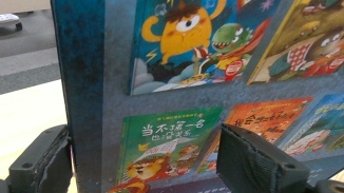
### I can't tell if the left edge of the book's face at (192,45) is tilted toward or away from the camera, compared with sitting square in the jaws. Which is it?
Toward.

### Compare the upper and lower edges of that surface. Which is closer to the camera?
Upper.

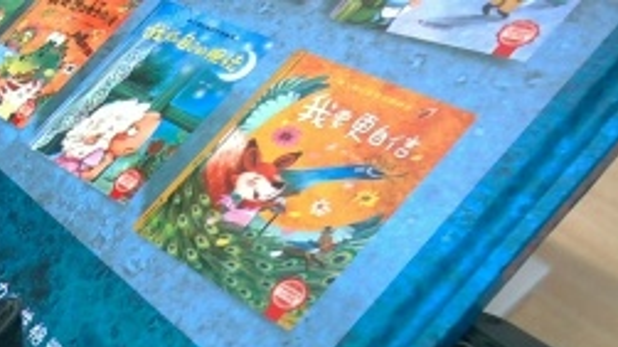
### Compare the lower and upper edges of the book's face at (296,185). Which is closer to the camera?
Lower.

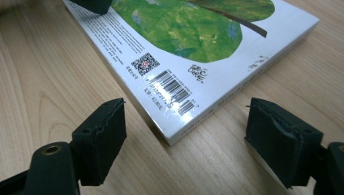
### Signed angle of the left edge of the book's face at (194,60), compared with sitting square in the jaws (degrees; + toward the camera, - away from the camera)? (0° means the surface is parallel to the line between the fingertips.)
-7

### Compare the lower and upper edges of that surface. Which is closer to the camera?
Lower.

